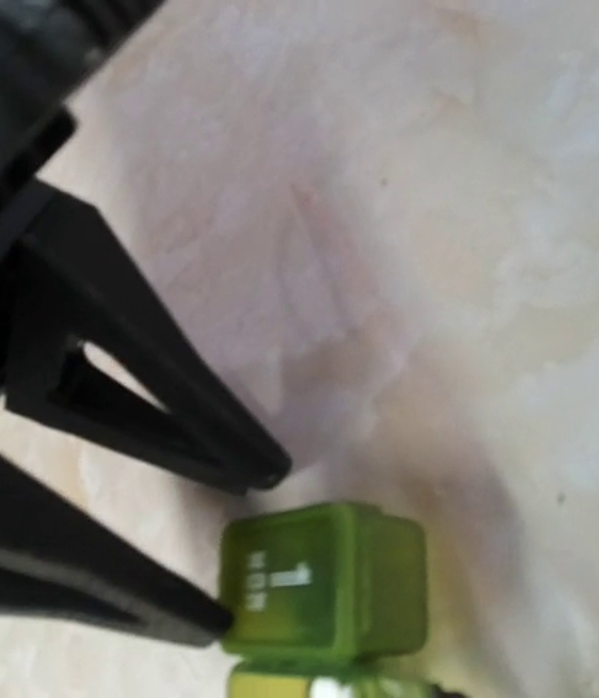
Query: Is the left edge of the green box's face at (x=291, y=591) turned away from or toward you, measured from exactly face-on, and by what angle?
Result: 48 degrees away
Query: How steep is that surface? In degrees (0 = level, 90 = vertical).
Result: 13 degrees
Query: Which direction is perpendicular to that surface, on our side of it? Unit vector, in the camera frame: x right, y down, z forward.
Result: x=-0.74, y=-0.27, z=-0.61
